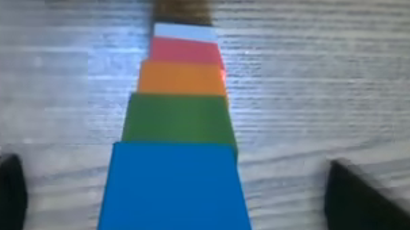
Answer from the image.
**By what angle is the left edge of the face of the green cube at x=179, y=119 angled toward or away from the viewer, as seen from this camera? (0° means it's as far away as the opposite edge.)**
2° toward.

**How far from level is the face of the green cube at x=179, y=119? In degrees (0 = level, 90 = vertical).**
83°.

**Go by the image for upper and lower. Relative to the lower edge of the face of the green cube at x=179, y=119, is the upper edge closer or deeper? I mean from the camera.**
Deeper.

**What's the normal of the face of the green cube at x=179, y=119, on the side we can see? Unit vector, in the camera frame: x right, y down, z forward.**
x=0.05, y=-0.82, z=-0.57

